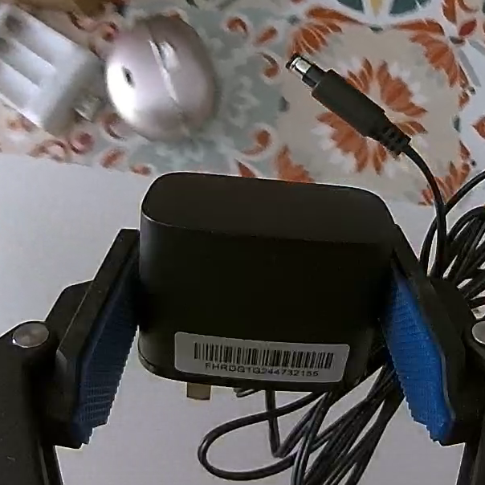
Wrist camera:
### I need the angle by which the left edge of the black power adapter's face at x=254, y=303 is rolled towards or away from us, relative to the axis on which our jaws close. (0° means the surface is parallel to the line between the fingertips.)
0 degrees

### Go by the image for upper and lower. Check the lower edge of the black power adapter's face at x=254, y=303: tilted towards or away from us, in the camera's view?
Away

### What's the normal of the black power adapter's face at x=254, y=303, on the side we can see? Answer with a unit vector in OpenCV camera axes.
x=-0.03, y=0.43, z=-0.90

